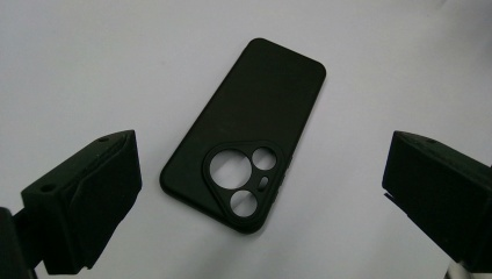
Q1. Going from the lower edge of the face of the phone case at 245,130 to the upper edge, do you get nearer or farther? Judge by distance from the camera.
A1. farther

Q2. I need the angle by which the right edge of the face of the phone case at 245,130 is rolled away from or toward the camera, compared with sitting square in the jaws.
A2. 6 degrees away

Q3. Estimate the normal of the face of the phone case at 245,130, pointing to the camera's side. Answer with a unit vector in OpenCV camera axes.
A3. [0.10, -0.45, -0.89]

